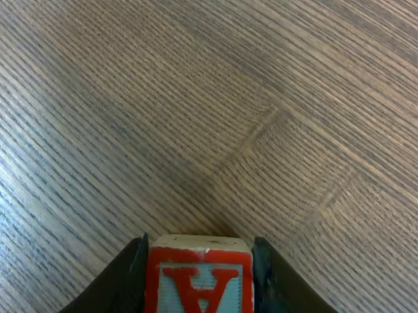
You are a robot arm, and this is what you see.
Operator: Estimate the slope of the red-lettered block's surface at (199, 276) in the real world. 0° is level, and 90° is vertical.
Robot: 6 degrees
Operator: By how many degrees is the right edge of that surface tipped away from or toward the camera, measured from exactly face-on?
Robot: 0 degrees
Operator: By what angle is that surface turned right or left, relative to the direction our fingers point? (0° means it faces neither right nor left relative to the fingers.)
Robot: 1 degree right
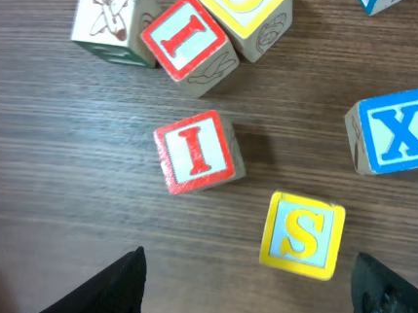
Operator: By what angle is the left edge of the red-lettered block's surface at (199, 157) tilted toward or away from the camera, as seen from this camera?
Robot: 18 degrees away
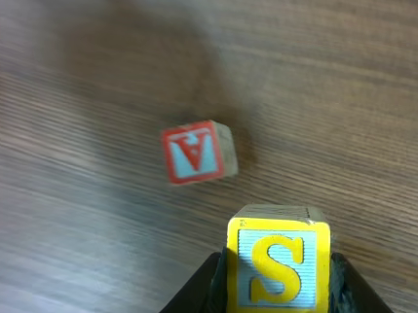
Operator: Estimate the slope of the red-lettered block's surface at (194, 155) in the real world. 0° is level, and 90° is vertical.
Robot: 2 degrees
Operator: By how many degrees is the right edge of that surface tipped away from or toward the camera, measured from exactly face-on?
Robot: 21 degrees toward
